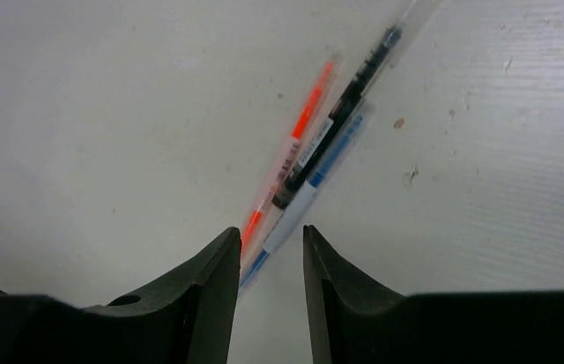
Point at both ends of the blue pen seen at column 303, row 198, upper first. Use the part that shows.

column 366, row 107 and column 240, row 289

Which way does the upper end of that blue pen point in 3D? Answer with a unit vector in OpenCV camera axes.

[0.51, -0.79, -0.33]

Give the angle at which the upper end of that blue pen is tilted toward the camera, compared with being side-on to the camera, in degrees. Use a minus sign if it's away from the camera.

22

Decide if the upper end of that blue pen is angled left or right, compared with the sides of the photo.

Right

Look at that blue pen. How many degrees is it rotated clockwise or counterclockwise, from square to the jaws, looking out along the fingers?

35 degrees clockwise

